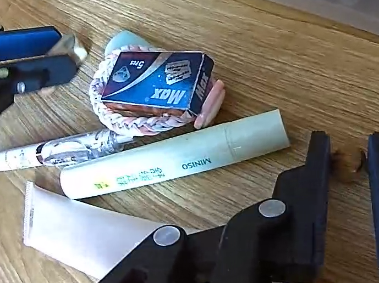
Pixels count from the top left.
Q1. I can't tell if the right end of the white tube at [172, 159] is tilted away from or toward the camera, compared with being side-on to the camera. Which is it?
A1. Toward

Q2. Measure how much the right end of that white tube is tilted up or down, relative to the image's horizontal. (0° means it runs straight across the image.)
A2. 15 deg up

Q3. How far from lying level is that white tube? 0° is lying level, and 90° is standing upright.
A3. 1 deg

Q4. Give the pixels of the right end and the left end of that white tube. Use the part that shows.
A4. [284, 126] and [61, 187]

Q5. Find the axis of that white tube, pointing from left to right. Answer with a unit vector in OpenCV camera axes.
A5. (0.92, -0.28, -0.28)

